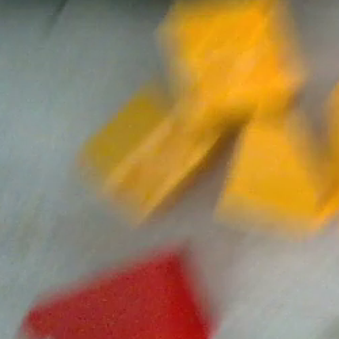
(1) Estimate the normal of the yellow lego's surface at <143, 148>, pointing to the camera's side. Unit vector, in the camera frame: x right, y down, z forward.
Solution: x=-0.17, y=-0.07, z=-0.98
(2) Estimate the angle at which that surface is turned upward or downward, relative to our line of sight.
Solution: Up by 6°
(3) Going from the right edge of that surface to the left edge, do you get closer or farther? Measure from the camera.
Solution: Farther
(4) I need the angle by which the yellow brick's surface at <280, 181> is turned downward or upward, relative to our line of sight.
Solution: Up by 2°
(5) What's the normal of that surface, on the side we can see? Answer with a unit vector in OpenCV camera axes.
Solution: x=-0.17, y=-0.06, z=-0.98
